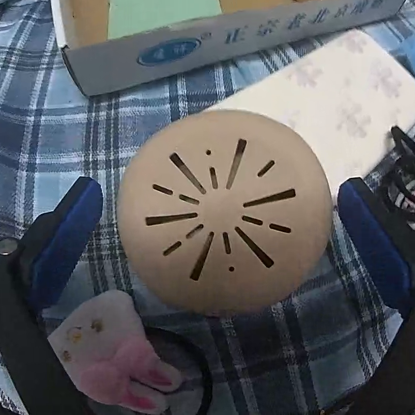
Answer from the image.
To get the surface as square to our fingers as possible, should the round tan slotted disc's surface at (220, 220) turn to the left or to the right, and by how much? turn it right by 8 deg
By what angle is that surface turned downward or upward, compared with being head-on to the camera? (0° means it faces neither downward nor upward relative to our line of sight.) up by 4 deg
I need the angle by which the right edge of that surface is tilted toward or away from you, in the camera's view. toward by 5 deg
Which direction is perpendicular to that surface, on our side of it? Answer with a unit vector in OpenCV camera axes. x=-0.12, y=-0.12, z=-0.98
